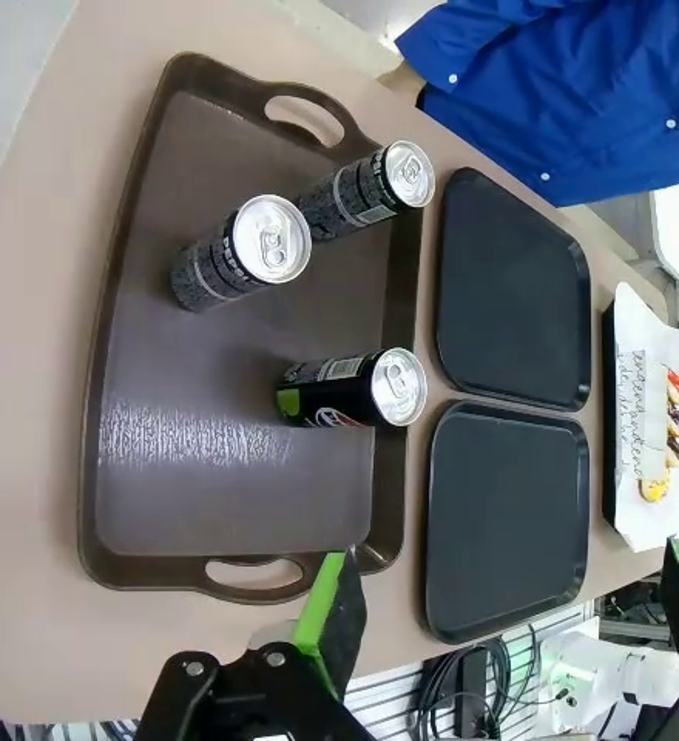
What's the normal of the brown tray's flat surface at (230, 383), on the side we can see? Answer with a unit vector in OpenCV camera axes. (0.60, -0.08, -0.80)
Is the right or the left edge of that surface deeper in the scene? Right
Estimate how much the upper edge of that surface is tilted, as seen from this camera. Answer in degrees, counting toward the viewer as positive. -4
